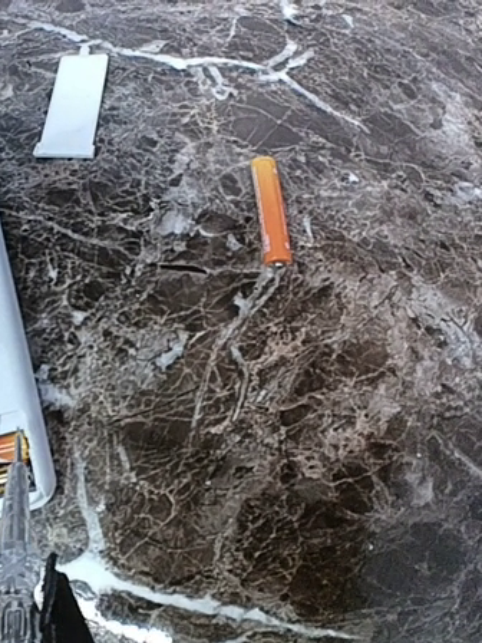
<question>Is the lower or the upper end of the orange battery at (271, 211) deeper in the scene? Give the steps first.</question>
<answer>Ends: lower (278, 265); upper (262, 156)
Axis, upper to lower (right, down, forward): [0.04, 0.97, -0.25]
Result: upper</answer>
